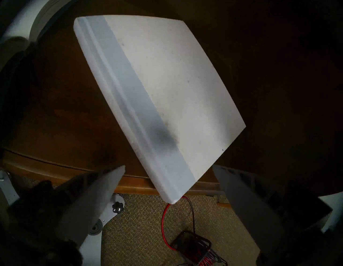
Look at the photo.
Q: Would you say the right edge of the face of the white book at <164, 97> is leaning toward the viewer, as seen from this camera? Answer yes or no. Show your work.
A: Normal (right, down, forward): (0.52, -0.24, -0.82)
Result: no
